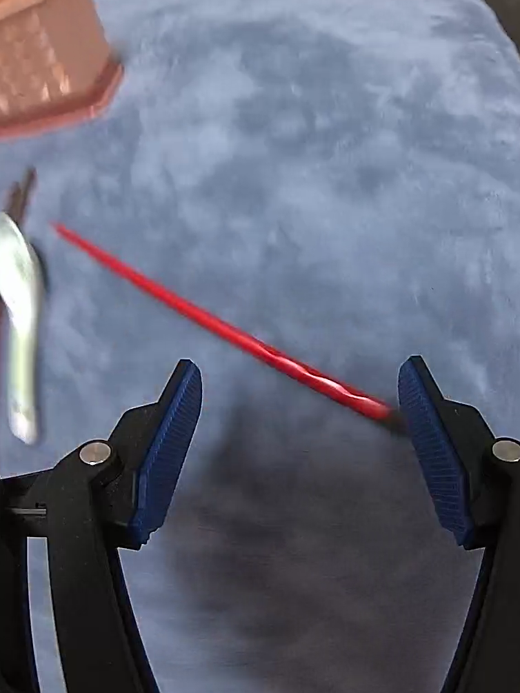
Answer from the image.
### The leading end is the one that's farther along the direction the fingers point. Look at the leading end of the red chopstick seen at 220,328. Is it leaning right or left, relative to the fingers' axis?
left

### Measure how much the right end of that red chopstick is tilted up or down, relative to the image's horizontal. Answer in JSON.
{"direction": "down", "degrees": 30}

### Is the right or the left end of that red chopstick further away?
the left end

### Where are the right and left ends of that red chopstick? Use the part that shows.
394,419 and 54,225

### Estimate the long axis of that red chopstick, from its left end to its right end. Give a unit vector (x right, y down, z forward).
[0.85, 0.46, -0.25]

